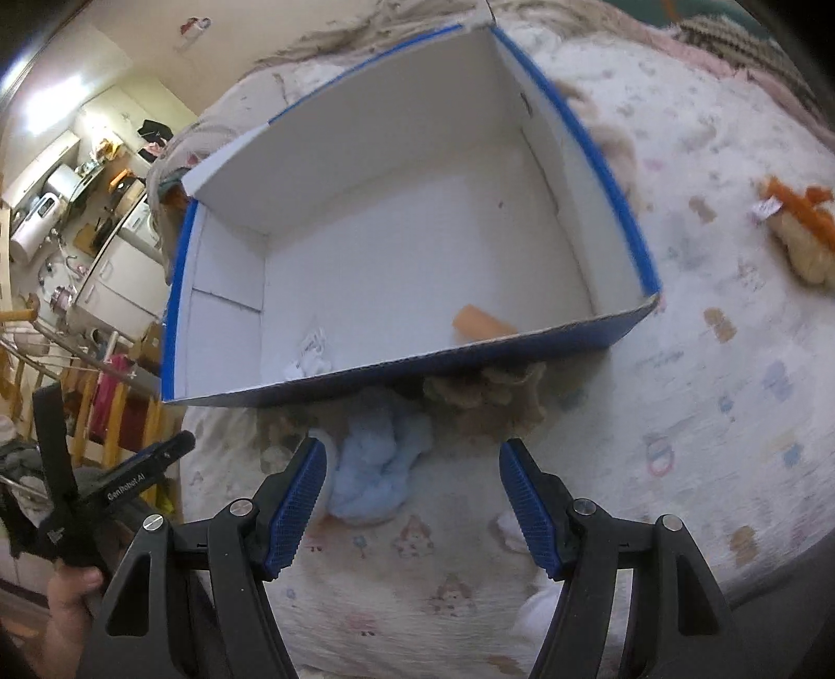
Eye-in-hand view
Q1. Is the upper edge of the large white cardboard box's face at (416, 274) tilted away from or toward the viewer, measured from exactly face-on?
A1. away

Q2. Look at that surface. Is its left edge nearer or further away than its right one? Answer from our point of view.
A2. further away

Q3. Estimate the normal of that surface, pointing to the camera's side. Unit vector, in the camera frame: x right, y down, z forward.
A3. (-0.41, -0.21, -0.89)

